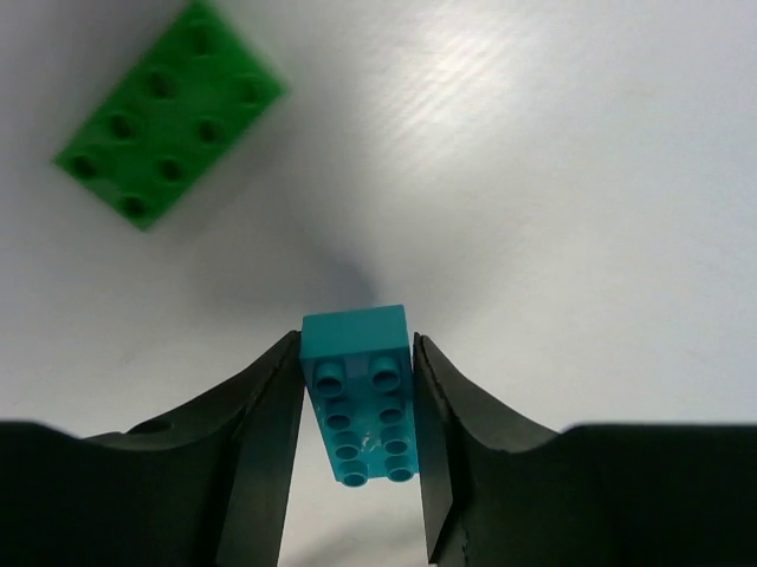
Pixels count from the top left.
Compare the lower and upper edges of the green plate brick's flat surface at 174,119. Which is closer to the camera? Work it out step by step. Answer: Normal (right, down, forward): x=0.06, y=0.48, z=-0.88
Result: the upper edge
